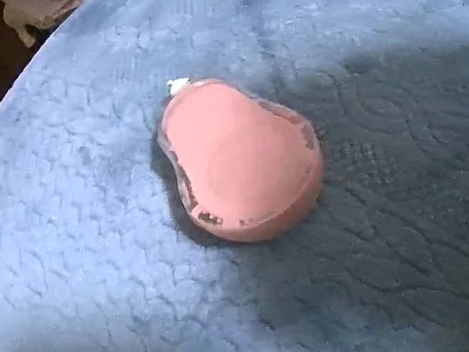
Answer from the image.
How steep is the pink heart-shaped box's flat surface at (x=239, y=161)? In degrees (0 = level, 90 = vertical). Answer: 3 deg
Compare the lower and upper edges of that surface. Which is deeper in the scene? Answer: the upper edge
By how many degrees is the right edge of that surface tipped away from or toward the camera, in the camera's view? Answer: toward the camera by 22 deg
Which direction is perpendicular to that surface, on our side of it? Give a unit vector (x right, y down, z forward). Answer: [-0.33, -0.47, -0.82]
